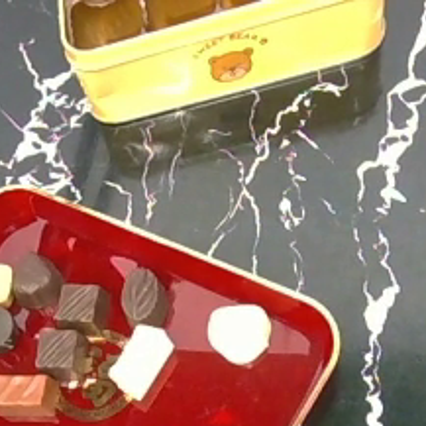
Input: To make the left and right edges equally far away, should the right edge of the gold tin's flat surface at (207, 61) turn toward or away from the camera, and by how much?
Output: Turn it 11° toward the camera
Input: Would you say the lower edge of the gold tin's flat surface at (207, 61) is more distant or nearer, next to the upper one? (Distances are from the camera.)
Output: More distant
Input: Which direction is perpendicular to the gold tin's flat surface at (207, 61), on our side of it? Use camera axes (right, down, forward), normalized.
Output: x=0.13, y=0.82, z=-0.56
